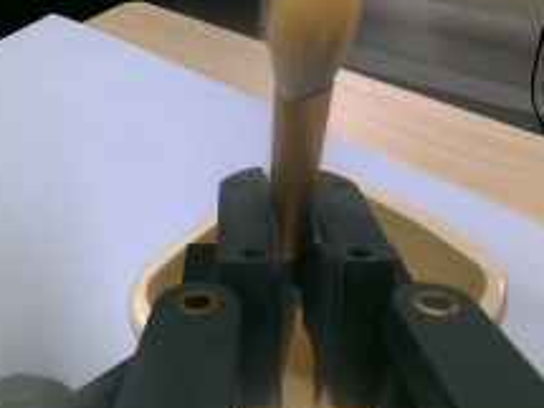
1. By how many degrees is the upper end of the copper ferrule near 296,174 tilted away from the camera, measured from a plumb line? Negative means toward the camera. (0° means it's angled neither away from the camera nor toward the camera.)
17
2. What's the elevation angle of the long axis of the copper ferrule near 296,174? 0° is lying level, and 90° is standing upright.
72°.
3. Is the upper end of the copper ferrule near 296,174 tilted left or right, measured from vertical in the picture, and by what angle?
Right by 3°.
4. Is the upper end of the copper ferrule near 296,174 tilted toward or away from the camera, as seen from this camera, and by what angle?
Toward the camera by 24°.
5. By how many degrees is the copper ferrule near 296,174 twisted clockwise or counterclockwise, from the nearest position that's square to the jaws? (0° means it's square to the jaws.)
0°.
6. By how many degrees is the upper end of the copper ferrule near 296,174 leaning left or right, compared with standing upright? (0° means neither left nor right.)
Right by 6°.
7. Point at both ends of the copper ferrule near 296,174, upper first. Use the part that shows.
300,88 and 291,260
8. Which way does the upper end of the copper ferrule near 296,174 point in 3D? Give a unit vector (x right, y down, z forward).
x=0.03, y=-0.89, z=-0.45
